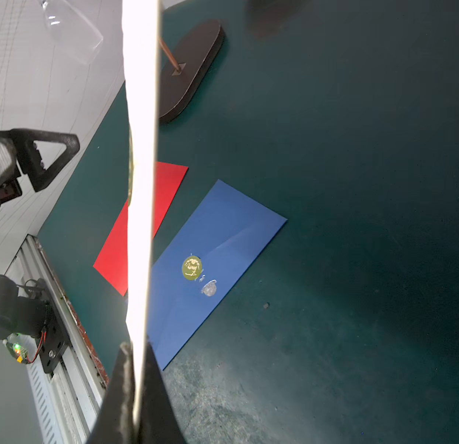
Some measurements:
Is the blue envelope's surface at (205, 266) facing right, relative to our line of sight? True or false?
False.
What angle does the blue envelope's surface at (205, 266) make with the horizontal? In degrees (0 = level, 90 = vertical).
0 deg.
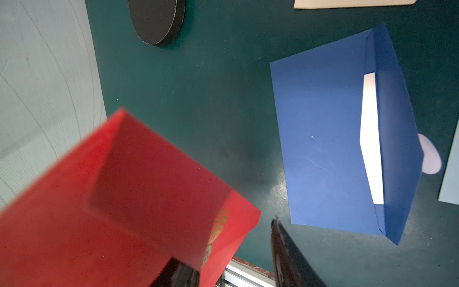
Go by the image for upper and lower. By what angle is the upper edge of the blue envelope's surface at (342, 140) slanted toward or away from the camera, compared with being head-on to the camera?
Toward by 11 deg.
